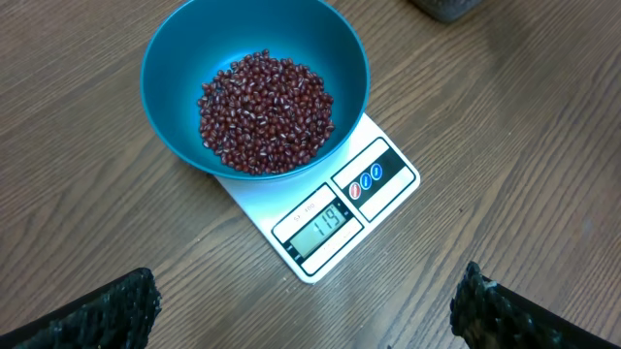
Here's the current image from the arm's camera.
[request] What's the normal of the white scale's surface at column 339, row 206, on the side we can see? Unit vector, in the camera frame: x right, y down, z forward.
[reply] x=0.10, y=-0.21, z=-0.97
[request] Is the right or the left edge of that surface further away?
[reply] Right.
